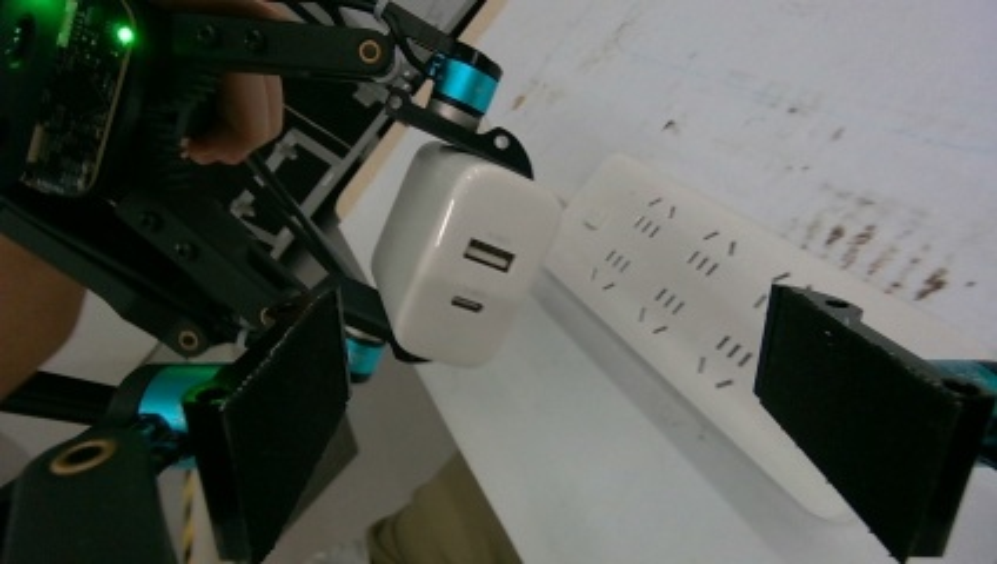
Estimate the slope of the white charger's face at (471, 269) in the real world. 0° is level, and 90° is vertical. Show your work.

Normal (right, down, forward): x=0.26, y=0.37, z=-0.89
Up: x=-0.62, y=-0.39, z=-0.68
Result: 72°

